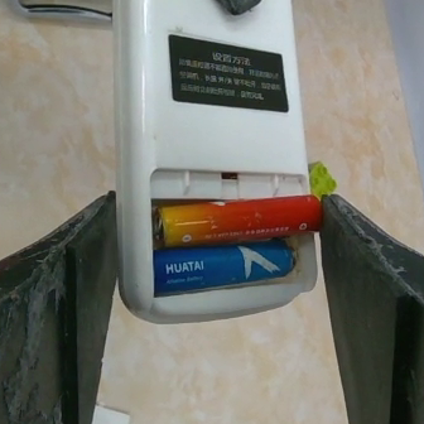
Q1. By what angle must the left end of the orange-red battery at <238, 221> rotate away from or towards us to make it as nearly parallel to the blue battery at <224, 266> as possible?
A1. Turn it 4° towards us.

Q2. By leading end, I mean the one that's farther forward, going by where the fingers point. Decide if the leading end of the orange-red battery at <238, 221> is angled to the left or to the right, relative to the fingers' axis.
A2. Right.

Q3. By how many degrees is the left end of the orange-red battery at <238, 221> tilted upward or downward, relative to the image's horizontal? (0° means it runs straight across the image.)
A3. 6° down.

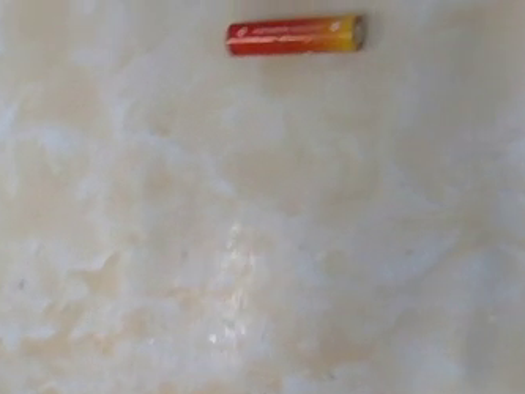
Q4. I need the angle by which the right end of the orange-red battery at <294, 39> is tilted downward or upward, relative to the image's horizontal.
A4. 0°.

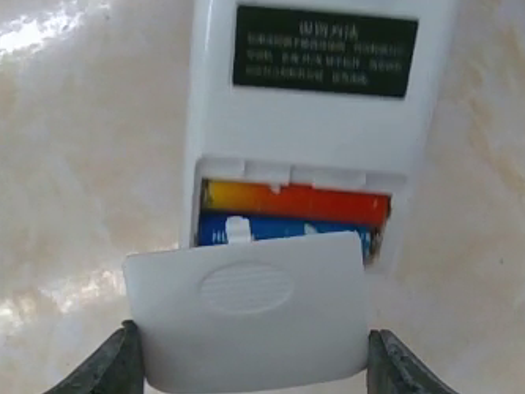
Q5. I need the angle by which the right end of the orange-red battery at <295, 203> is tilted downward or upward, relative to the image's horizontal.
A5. 5° down.

